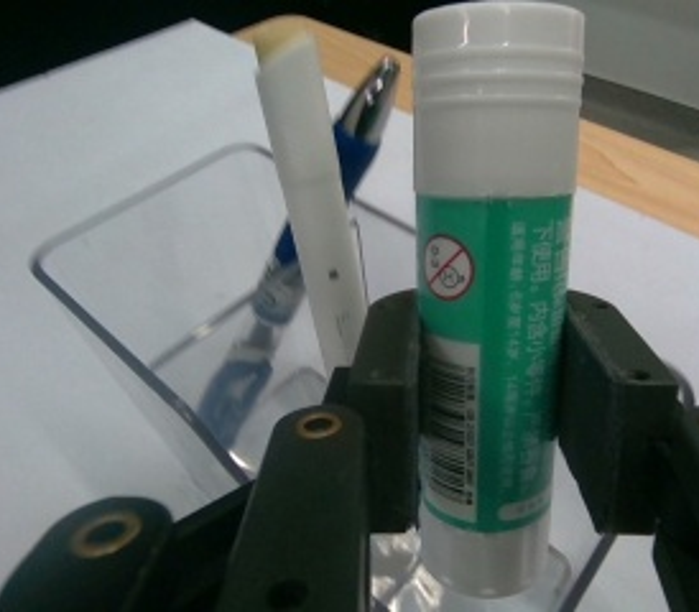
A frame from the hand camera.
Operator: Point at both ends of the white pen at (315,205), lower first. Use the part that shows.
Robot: (349,367) and (278,23)
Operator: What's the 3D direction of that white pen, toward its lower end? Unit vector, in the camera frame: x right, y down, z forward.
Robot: [0.17, 0.86, 0.48]
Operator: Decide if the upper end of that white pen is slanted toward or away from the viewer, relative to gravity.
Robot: Away from the viewer
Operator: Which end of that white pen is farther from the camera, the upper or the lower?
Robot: The lower end
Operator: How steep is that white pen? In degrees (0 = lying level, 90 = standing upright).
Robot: 71°
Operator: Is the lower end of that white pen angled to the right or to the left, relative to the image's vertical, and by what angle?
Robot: 12° to the right
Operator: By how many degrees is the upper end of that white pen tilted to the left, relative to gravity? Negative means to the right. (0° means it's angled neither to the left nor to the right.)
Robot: 0
